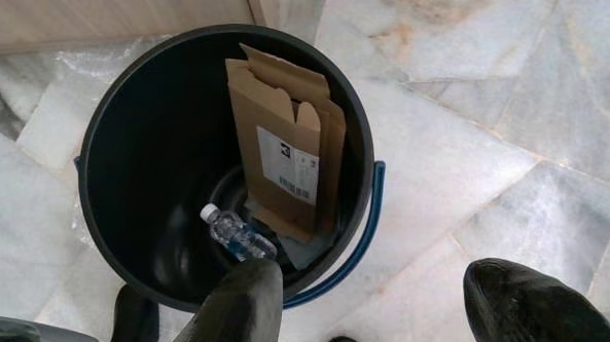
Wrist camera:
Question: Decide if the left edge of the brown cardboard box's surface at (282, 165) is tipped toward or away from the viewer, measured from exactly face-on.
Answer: away from the viewer

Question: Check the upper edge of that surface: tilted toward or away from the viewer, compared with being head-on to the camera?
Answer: toward the viewer

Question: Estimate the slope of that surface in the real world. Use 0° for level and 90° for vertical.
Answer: 71°

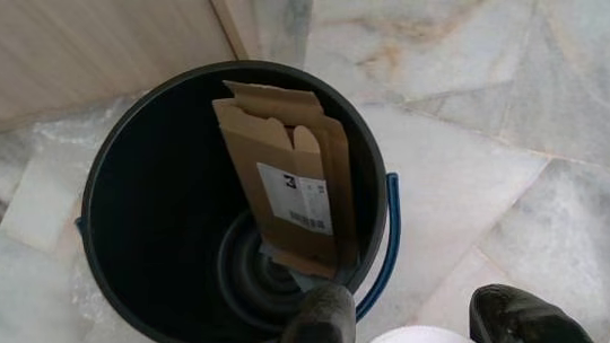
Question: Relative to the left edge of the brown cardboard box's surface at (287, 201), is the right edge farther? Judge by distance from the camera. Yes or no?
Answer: no

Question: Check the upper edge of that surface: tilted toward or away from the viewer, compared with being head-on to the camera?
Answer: toward the viewer

